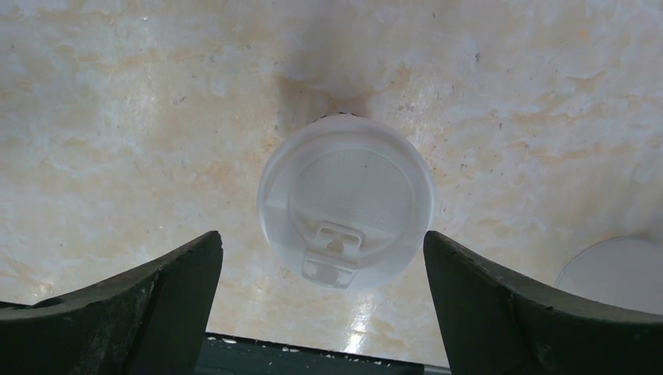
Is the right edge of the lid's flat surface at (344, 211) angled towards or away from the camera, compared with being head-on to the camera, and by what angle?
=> Away by 3°
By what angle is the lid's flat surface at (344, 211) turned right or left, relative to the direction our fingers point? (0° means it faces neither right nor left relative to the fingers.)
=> Right by 1°
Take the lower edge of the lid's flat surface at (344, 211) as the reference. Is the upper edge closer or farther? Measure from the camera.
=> Closer
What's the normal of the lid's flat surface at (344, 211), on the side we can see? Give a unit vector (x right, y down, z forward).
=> x=0.02, y=0.29, z=-0.96
